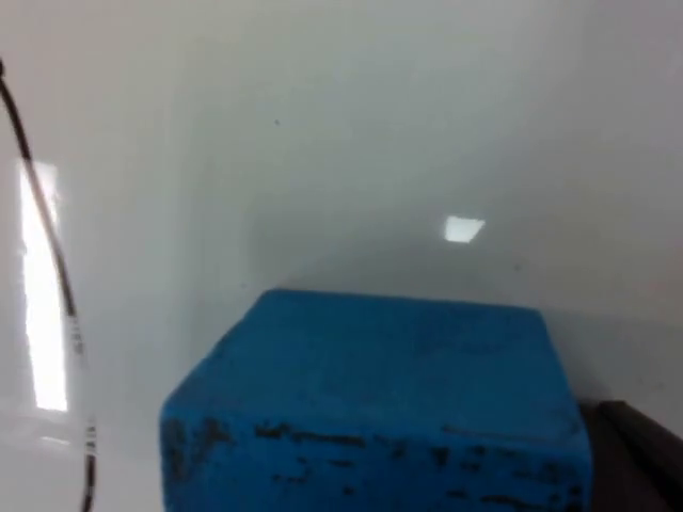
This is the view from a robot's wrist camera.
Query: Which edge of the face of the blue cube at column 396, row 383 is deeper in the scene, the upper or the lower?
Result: The upper edge.
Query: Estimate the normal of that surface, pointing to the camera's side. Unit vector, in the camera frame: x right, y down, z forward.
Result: x=0.02, y=-0.96, z=-0.27
